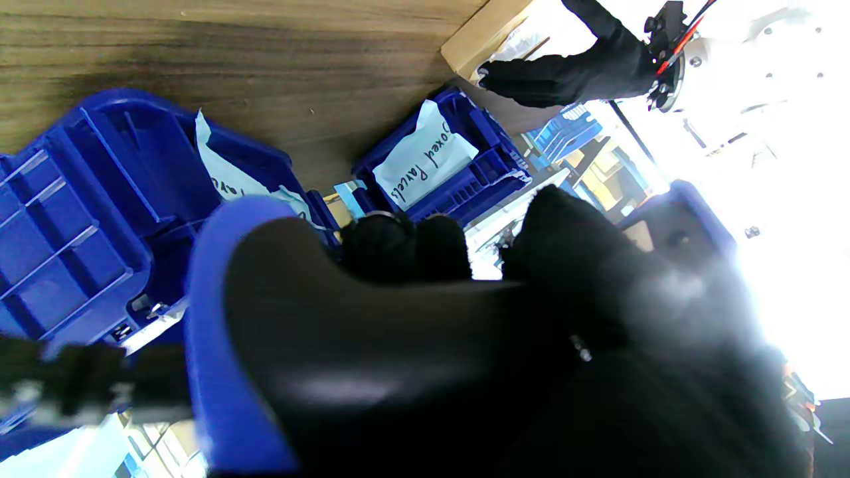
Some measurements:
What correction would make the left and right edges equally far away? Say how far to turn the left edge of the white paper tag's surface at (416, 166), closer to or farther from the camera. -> Turn it 22 deg closer to the camera
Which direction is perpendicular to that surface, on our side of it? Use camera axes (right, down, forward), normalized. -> (-0.36, 0.28, -0.89)
